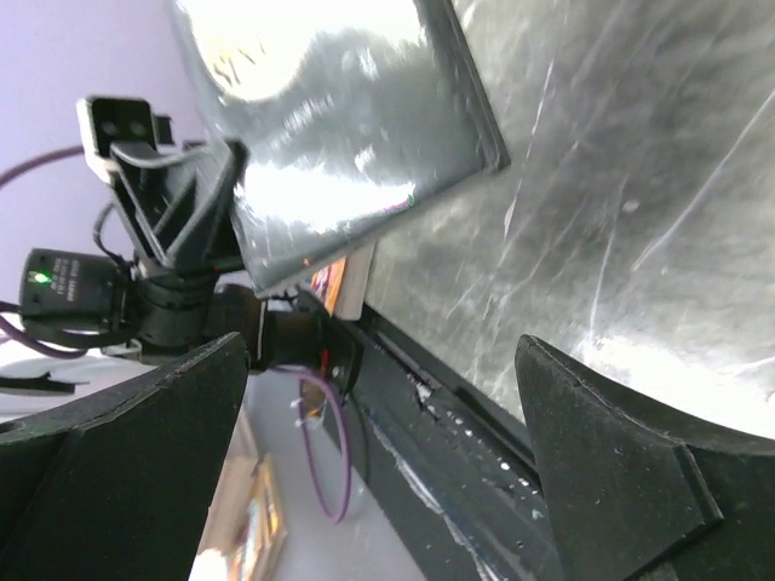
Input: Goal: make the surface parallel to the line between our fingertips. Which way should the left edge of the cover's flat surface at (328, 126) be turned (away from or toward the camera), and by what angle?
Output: turn it toward the camera by 38°
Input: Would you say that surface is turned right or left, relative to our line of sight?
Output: left
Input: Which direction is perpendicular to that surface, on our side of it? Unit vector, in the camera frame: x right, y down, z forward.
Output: (-0.64, 0.17, -0.75)
